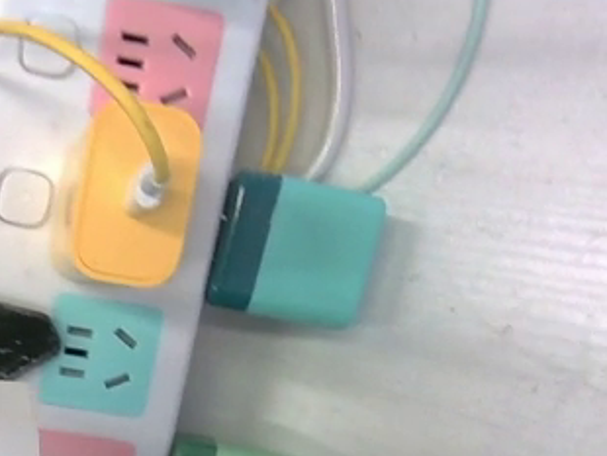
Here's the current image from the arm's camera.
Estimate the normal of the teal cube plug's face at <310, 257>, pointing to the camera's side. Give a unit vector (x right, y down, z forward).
[0.30, 0.03, -0.95]
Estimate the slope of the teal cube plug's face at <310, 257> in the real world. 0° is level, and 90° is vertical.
35 degrees
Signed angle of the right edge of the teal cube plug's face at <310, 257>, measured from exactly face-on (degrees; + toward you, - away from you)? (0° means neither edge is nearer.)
-18
